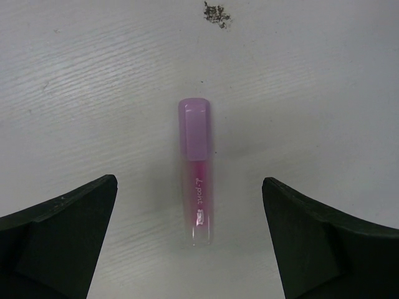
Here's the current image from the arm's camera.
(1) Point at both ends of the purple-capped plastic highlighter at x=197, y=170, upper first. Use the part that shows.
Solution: x=193, y=98 and x=201, y=245
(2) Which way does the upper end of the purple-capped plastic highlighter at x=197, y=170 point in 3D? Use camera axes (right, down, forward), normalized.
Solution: [-0.05, -0.97, -0.24]
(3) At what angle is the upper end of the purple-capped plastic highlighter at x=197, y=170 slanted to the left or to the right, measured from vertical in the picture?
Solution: To the left by 3 degrees
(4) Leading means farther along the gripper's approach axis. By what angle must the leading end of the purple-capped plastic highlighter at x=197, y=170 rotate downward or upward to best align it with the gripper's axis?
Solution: Turn it downward by 54 degrees
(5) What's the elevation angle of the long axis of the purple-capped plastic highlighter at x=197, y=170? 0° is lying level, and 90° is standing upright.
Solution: 4 degrees
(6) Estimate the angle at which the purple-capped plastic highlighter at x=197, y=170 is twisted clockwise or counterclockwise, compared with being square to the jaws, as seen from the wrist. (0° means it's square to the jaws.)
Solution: Counterclockwise by 4 degrees
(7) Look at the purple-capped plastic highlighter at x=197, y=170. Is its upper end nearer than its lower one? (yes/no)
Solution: Yes
